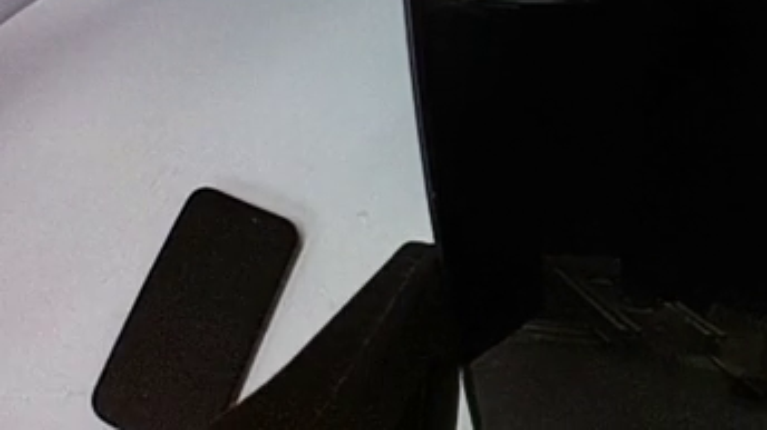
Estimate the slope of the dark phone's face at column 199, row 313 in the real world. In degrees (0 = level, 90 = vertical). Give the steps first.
Normal (right, down, forward): (-0.06, -0.42, -0.90)
Up: (-0.10, -0.45, -0.89)
Result: 3°
